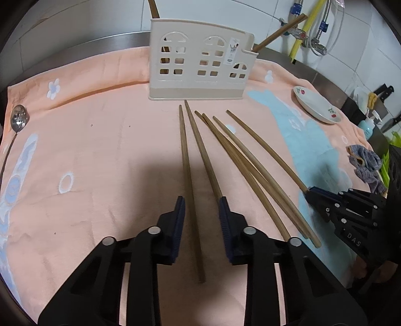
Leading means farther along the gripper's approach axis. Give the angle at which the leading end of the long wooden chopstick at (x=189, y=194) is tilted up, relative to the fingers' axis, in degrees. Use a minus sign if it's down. 38
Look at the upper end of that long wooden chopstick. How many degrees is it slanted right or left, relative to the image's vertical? Left by 7°
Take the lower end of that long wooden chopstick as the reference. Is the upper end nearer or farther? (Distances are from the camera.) Farther
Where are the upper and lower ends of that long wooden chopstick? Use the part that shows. (x=180, y=104) and (x=203, y=283)
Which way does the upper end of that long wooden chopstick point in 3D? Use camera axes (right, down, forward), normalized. (-0.14, -0.80, 0.58)
